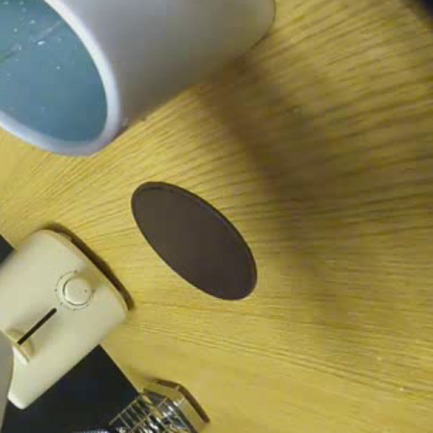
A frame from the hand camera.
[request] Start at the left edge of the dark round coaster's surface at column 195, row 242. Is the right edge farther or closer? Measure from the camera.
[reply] Closer.
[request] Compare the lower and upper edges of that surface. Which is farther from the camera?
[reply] The lower edge.
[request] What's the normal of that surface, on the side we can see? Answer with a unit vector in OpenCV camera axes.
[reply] x=-0.57, y=0.59, z=-0.57
